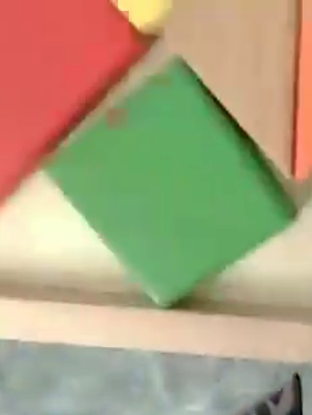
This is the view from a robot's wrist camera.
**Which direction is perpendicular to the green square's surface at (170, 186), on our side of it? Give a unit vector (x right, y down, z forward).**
(-0.31, 0.25, -0.92)

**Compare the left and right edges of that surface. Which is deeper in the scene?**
left

